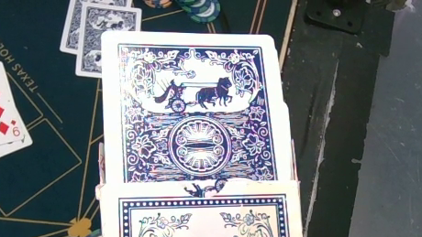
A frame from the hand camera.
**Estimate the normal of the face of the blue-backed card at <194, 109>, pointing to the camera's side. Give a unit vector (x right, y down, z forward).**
[0.10, -0.45, -0.89]

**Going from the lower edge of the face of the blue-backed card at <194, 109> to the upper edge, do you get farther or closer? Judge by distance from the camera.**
Farther

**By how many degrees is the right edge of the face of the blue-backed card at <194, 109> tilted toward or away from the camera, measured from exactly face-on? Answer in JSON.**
{"direction": "away", "degrees": 4}

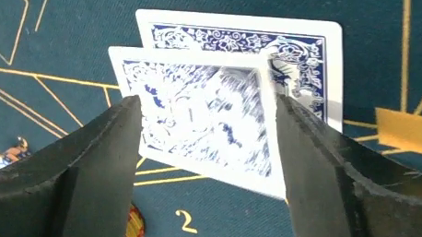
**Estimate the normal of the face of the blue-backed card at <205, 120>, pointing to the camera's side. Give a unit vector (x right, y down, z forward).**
[-0.49, 0.55, -0.68]

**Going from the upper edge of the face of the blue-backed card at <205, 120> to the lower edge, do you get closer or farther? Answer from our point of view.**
Farther

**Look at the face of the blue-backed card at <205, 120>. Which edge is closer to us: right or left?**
The right edge

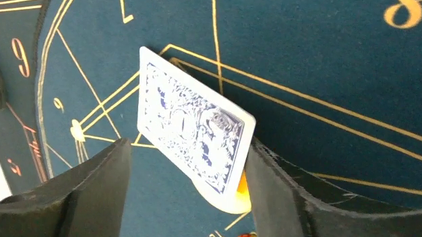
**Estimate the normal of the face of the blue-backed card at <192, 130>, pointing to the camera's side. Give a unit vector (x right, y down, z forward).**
[-0.64, 0.34, -0.69]

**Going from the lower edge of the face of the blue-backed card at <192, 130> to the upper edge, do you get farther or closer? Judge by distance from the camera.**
Closer

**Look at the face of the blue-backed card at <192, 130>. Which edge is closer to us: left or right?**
The right edge

